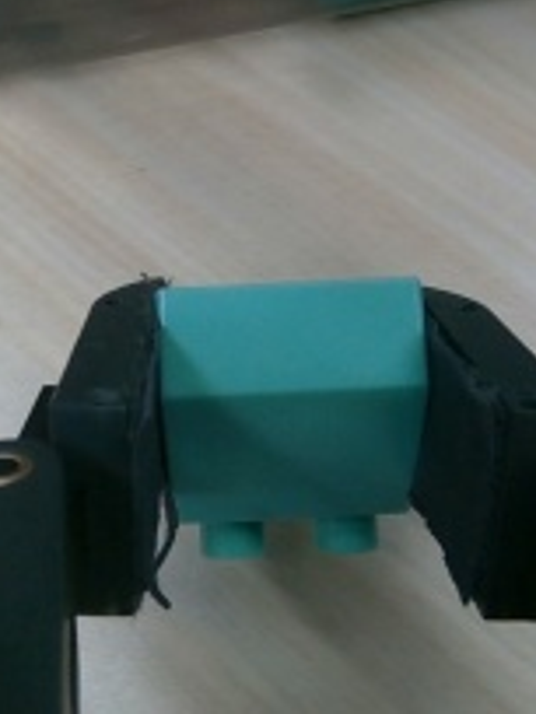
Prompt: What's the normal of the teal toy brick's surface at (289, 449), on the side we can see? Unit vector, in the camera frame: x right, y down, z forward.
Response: (0.07, 0.47, -0.88)

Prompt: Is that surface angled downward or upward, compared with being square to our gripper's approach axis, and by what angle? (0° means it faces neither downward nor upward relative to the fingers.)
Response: 6° downward

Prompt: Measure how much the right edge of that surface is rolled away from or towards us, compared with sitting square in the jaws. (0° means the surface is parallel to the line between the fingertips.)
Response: 1° away from us

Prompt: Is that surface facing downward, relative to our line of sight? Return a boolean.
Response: True

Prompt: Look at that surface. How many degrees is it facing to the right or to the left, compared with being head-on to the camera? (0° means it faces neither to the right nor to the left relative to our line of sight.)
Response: 7° to the right

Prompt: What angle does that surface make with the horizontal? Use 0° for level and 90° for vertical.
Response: 45°

